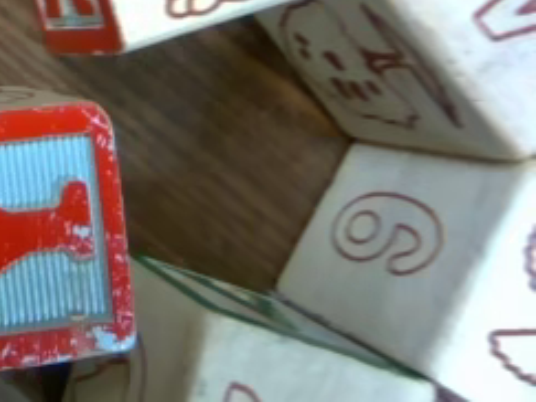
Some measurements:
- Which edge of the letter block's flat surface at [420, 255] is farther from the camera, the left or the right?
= the left edge
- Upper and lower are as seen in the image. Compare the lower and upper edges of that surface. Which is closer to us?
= the lower edge
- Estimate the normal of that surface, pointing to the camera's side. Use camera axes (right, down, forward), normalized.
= x=-0.71, y=-0.43, z=-0.56
